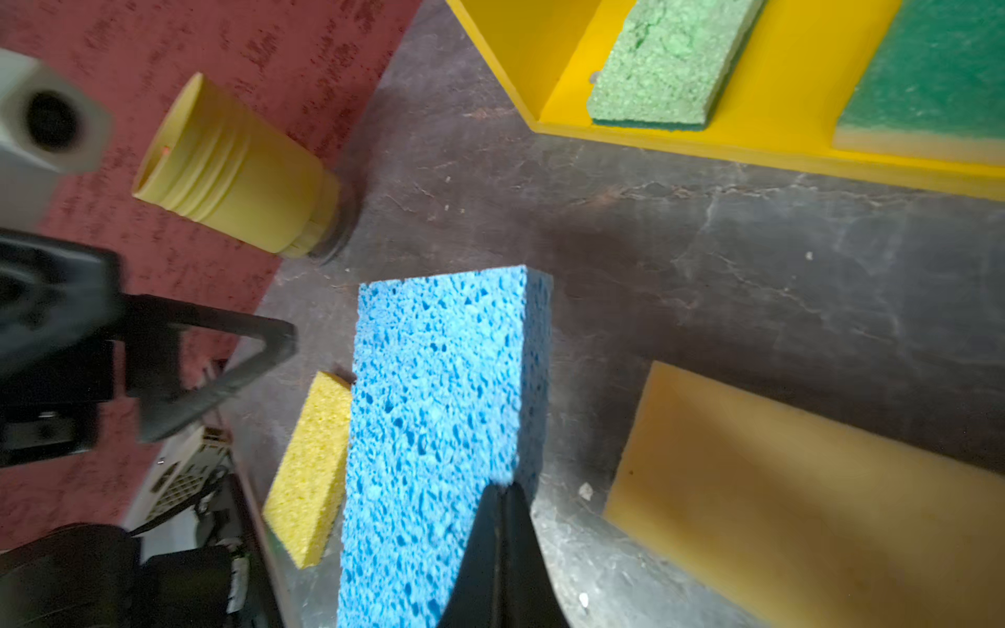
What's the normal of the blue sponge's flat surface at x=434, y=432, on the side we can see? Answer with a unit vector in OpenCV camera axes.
[-0.58, -0.12, -0.80]
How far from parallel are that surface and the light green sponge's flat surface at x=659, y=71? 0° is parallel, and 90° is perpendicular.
9 deg
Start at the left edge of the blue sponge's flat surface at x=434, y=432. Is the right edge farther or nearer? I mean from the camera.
Nearer
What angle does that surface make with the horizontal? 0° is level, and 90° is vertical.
10 deg
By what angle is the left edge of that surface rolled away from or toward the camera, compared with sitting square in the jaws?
37 deg away
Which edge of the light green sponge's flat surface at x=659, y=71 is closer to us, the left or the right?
Right
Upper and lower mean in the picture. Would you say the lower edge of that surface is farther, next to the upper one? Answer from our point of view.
No
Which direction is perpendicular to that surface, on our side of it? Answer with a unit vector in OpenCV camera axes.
[-0.57, -0.27, -0.78]
